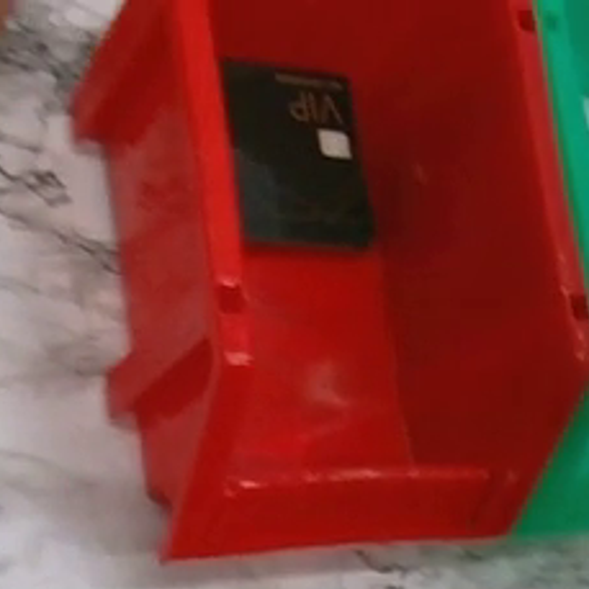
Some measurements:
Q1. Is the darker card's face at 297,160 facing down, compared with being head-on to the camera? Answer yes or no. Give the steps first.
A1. Normal (right, down, forward): (0.50, -0.34, -0.79)
Result: no

